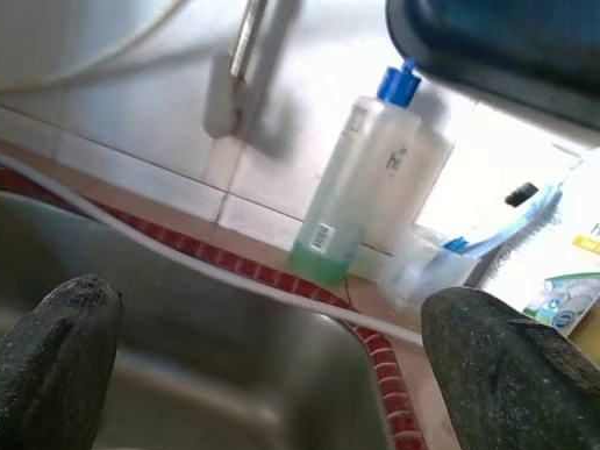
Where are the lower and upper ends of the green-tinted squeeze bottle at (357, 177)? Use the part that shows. (311, 279) and (410, 60)
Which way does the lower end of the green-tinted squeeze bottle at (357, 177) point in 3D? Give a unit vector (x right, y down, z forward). [-0.39, 0.91, 0.17]
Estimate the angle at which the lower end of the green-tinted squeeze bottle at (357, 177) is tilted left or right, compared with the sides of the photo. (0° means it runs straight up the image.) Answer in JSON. {"direction": "left", "degrees": 24}
